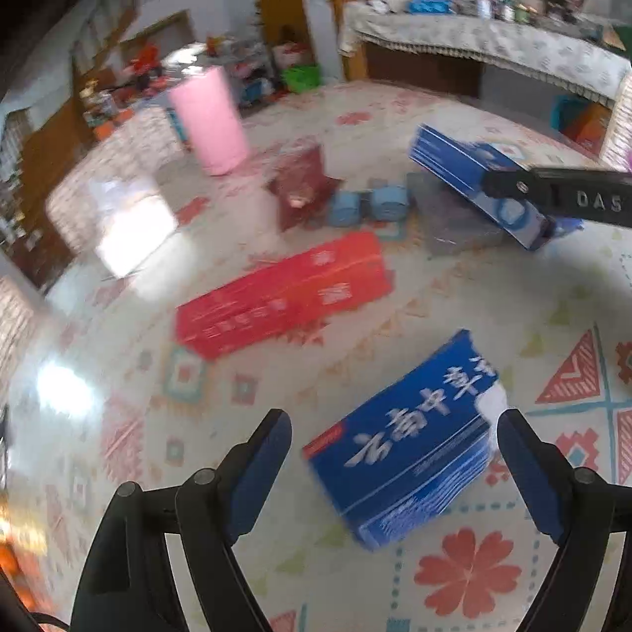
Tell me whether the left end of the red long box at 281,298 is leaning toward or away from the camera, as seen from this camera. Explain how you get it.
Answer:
Ends: left 179,344; right 387,258
Axis, right to left (right, down, forward): x=-0.92, y=0.35, z=0.16
Result: Away from the camera
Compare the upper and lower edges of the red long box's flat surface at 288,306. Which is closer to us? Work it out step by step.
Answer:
Normal (right, down, forward): x=0.17, y=0.76, z=-0.62
Result: The upper edge
